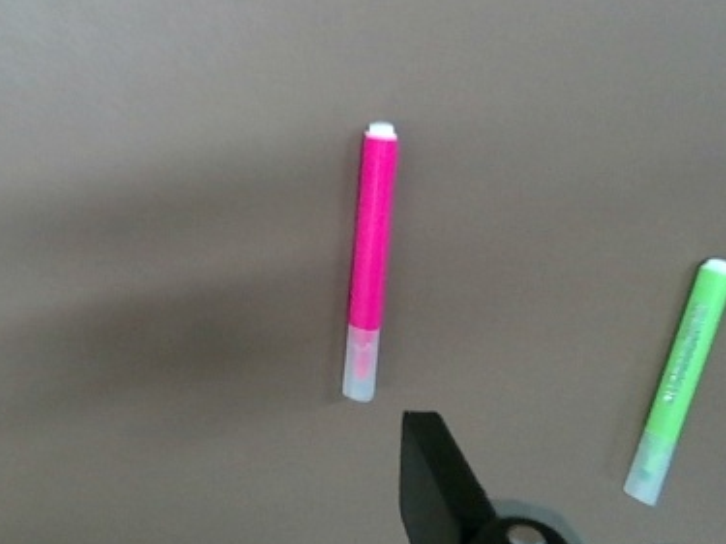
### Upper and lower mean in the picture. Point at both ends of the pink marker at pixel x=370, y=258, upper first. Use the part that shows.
x=382, y=122 and x=357, y=401

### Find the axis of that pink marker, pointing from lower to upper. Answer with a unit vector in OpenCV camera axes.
(0.10, -0.94, -0.31)

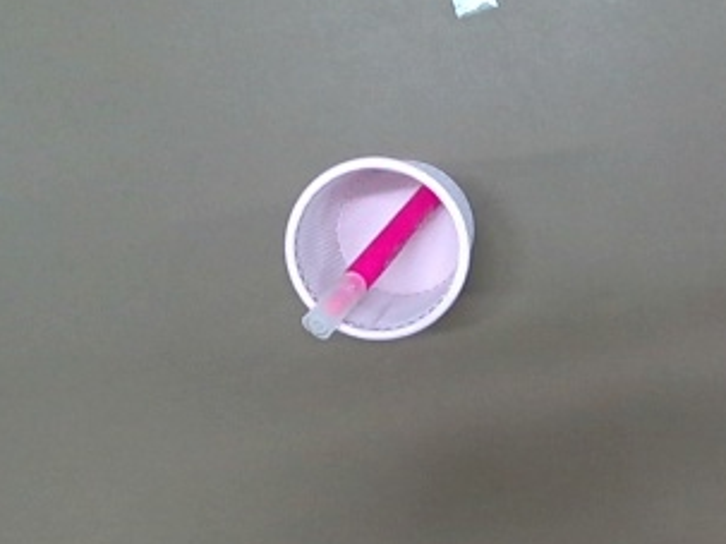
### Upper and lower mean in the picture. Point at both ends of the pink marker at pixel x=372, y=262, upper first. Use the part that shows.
x=431, y=193 and x=312, y=333

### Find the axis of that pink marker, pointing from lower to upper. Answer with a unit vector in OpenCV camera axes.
(0.51, -0.61, 0.61)

